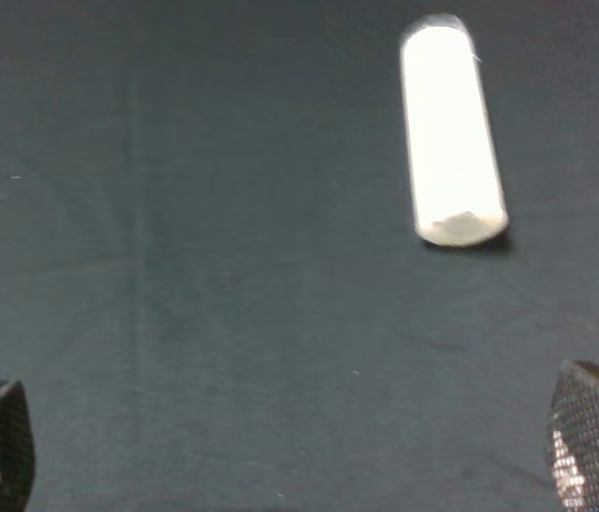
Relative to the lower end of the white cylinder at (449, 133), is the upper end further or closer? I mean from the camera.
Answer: Further
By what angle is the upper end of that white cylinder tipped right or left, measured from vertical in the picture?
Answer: 9° left
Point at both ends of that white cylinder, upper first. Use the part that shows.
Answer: (431, 15) and (466, 245)
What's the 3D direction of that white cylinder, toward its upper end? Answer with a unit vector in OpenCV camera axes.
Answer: x=-0.02, y=-0.89, z=0.46
